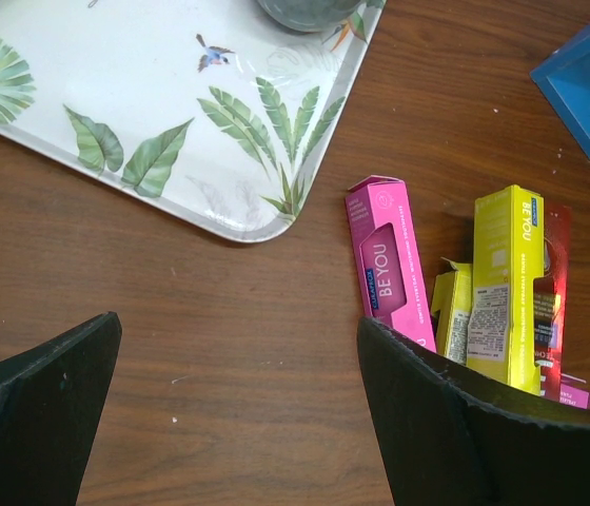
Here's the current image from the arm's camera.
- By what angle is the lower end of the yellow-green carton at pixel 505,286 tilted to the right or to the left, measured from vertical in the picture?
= Left by 4°.
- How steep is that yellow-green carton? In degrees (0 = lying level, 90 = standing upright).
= 5°.
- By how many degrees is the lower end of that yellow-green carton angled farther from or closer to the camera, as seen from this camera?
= Closer by 17°.
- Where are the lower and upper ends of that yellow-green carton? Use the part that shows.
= 497,387 and 513,185
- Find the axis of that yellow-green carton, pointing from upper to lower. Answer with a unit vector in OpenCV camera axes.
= x=-0.21, y=0.94, z=-0.28
